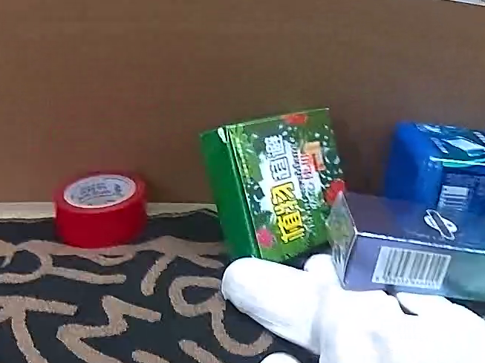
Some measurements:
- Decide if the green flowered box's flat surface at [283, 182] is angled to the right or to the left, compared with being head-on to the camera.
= Right
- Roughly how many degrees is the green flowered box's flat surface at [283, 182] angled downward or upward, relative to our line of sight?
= 10° up
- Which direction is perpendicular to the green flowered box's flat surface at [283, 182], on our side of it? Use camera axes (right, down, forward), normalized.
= [0.61, -0.13, -0.78]
